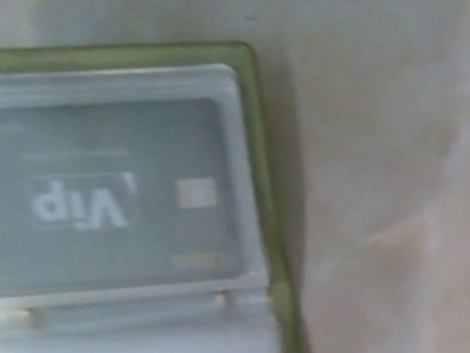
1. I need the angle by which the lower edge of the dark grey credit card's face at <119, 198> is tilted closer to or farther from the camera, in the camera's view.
5 degrees closer.
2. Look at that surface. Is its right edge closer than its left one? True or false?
True.
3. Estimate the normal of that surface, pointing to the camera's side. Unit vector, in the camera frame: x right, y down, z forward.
(-0.28, -0.12, -0.95)
